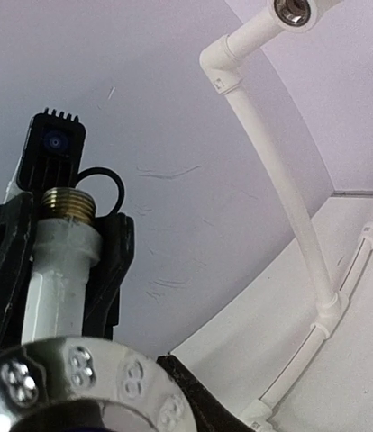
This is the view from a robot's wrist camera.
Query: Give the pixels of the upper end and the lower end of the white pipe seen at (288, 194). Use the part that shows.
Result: (232, 90) and (328, 306)
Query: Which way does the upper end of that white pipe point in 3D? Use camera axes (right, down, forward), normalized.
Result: [-0.50, -0.80, -0.32]
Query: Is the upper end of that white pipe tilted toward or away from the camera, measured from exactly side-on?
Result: toward
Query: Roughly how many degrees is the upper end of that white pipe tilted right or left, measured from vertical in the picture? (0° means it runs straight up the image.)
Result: left by 24°
